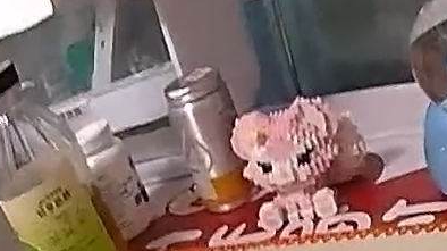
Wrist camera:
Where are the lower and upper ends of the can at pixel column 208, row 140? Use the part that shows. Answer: column 227, row 210 and column 192, row 70
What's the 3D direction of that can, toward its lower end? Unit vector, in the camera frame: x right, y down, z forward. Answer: x=0.26, y=0.92, z=0.29
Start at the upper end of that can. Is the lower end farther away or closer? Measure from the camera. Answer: Farther away.
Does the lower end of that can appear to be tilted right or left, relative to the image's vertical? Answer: Right.
